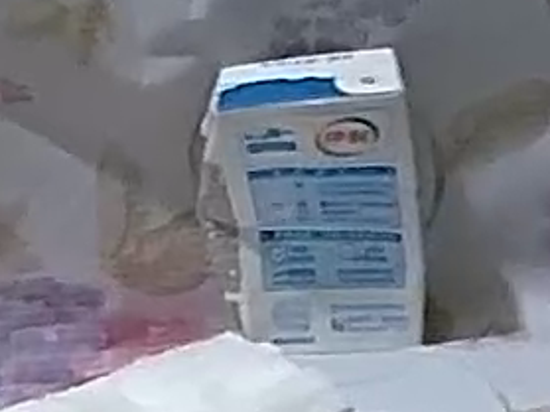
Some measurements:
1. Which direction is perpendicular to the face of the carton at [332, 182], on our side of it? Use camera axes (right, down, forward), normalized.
(-0.13, 0.54, -0.83)
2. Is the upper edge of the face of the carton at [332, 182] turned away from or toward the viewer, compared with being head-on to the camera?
Toward the viewer
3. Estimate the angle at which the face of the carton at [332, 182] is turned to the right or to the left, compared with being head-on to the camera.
7 degrees to the left
